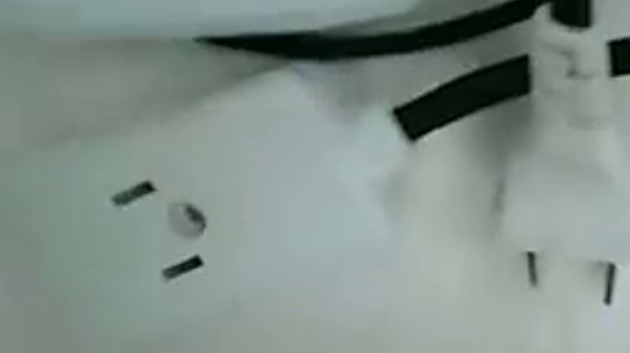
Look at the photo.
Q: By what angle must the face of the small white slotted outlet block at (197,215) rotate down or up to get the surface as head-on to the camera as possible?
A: Turn it up by 17°
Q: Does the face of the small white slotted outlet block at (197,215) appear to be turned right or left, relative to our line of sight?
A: Left
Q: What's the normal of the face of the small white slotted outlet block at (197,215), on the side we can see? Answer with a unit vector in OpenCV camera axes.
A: x=-0.36, y=0.23, z=-0.90
